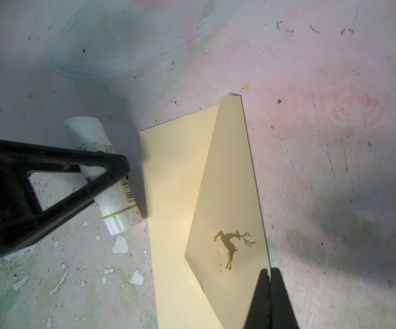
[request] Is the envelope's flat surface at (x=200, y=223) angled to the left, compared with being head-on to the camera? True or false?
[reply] True.
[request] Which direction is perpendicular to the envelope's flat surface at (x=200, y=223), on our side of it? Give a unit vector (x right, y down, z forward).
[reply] x=-0.59, y=-0.12, z=-0.80
